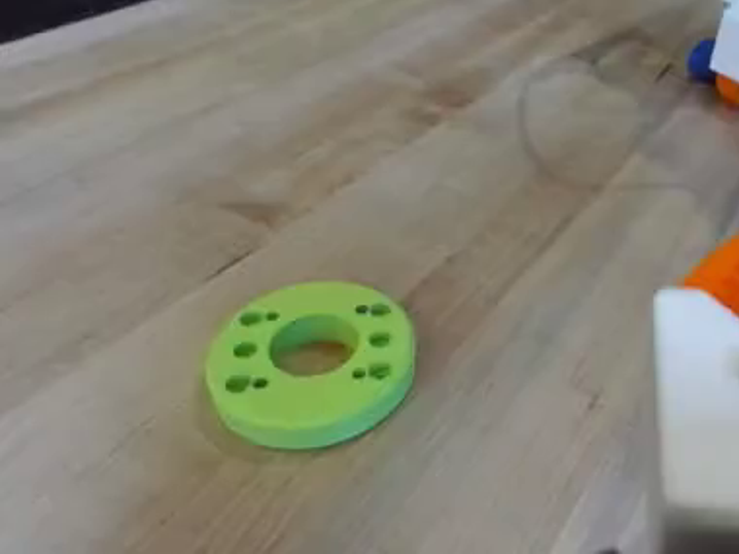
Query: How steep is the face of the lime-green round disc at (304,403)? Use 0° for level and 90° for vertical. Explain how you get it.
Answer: Normal (right, down, forward): x=-0.09, y=-0.69, z=-0.71
Up: x=-0.07, y=-0.73, z=-0.68
Result: 3 degrees
